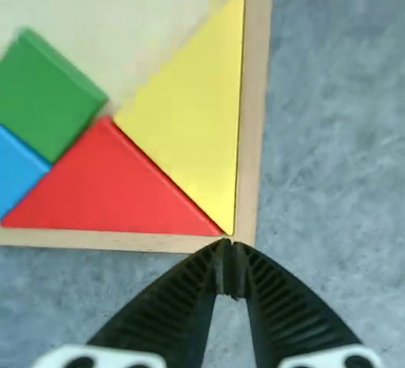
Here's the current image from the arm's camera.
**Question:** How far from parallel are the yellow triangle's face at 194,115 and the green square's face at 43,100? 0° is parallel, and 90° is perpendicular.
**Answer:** 6 degrees

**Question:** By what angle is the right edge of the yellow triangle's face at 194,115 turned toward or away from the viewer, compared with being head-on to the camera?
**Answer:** toward by 6 degrees

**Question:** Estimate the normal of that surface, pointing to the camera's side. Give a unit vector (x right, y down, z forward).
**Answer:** [-0.08, 0.25, -0.96]

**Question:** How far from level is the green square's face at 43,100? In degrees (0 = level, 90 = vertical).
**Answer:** 2 degrees

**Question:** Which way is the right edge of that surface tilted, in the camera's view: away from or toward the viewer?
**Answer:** toward

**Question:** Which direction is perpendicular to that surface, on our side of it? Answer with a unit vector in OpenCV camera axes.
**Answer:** [-0.15, 0.31, -0.94]

